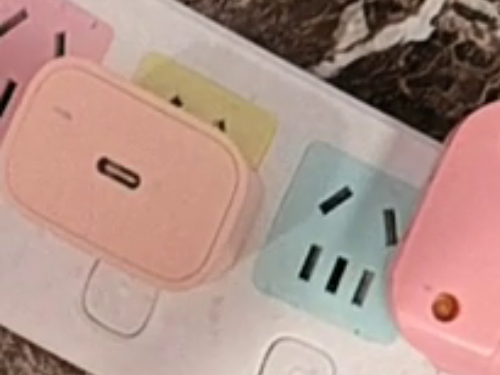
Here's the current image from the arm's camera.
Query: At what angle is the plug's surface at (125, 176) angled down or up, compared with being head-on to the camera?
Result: Up by 5 deg
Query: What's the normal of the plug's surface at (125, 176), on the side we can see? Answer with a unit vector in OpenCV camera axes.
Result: (-0.06, -0.07, -1.00)
